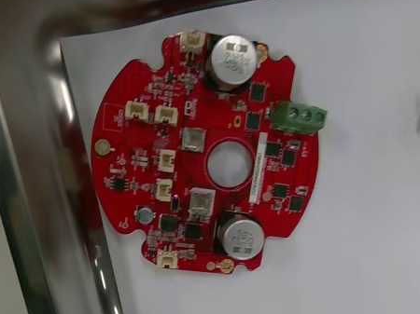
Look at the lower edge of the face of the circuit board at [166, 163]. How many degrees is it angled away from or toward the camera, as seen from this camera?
1 deg away from the camera
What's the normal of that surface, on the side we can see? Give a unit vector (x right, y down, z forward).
x=0.17, y=0.00, z=-0.99
